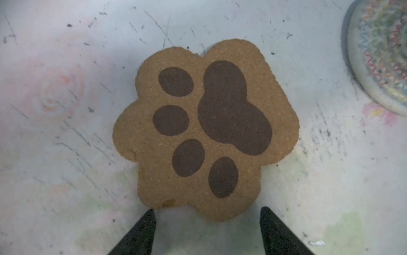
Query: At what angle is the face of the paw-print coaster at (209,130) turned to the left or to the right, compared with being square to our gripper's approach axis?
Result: 2 degrees right
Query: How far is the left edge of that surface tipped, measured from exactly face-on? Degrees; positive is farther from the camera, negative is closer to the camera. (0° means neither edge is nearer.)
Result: -3
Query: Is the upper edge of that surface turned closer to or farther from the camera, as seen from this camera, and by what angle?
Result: 7 degrees farther
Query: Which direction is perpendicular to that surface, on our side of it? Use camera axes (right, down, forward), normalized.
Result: (0.02, -0.13, -0.99)
